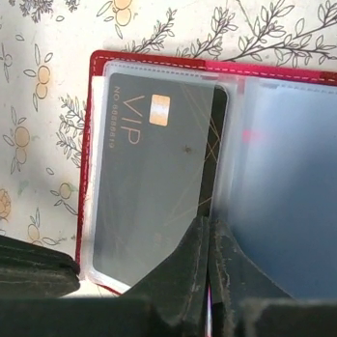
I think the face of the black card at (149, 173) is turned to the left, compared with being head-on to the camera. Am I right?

Yes

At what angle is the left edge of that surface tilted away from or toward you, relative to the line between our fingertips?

Away by 31 degrees

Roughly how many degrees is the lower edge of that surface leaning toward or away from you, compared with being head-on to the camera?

Away by 7 degrees

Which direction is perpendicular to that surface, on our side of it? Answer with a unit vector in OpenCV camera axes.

(-0.60, 0.09, -0.79)

